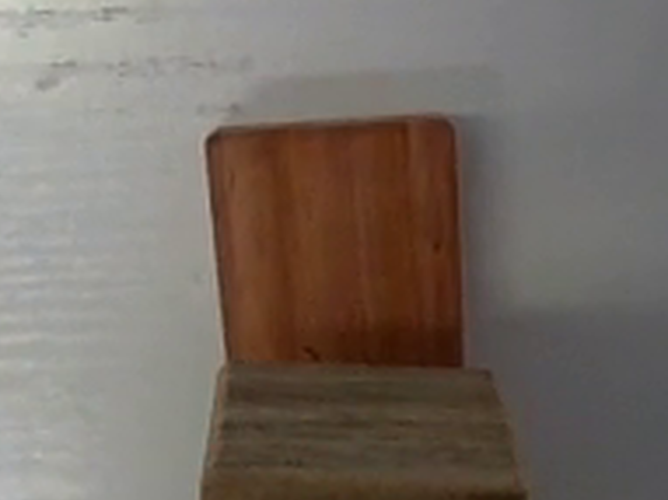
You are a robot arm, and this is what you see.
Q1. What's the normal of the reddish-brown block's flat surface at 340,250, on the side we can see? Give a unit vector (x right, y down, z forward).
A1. (0.03, 0.12, -0.99)

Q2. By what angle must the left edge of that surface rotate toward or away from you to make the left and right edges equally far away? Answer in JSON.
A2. {"turn": "away", "degrees": 2}

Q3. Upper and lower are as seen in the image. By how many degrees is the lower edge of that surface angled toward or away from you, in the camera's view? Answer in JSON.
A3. {"direction": "away", "degrees": 7}

